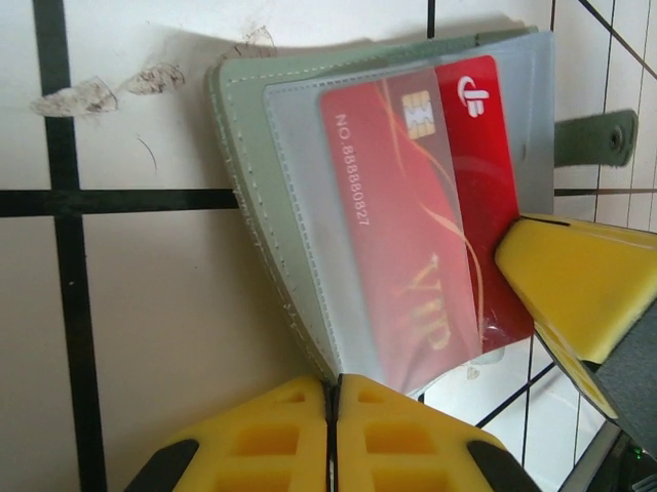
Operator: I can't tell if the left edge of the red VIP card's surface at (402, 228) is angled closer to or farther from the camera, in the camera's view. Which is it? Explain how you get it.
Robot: Normal (right, down, forward): x=0.54, y=0.10, z=-0.84
Result: closer
